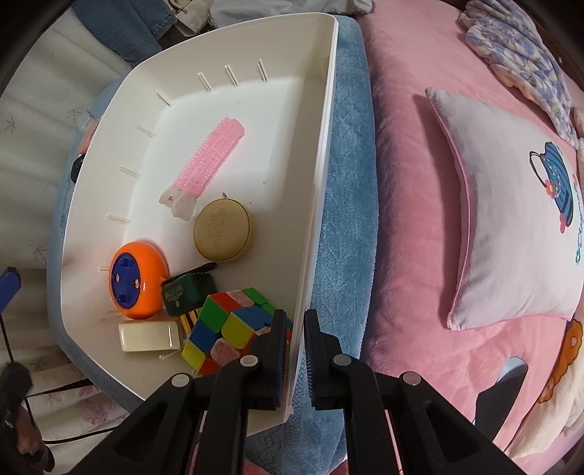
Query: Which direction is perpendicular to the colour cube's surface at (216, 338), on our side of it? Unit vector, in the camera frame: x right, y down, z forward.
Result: (-0.24, -0.20, -0.95)
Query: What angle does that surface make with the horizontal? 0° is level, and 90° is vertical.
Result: 4 degrees
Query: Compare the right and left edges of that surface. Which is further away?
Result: left
